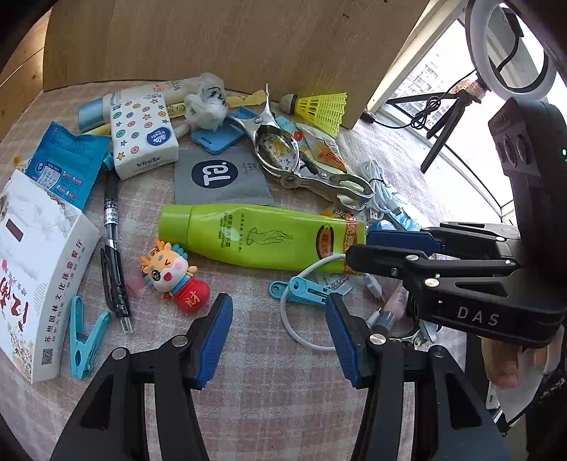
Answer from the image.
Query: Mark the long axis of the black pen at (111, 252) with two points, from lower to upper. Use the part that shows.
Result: (124, 334) and (114, 168)
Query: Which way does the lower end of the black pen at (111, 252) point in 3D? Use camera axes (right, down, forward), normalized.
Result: (0.32, 0.89, -0.31)
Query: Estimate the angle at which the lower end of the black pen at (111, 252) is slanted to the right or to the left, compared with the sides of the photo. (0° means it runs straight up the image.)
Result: 3° right
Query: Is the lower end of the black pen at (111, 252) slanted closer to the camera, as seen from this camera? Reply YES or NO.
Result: YES
